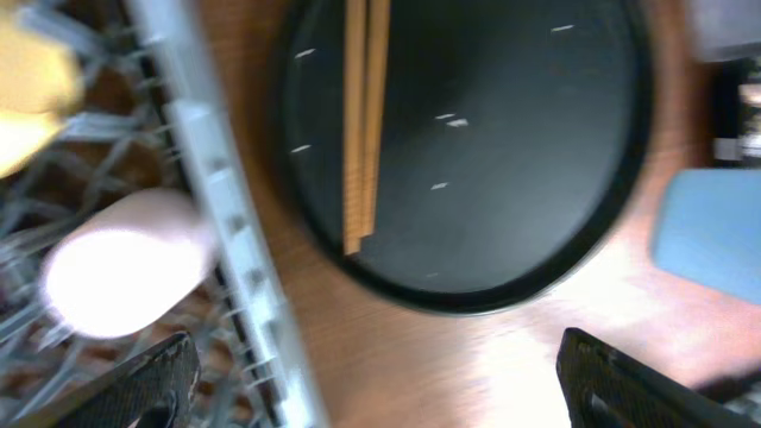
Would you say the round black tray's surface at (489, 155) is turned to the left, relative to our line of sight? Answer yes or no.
no
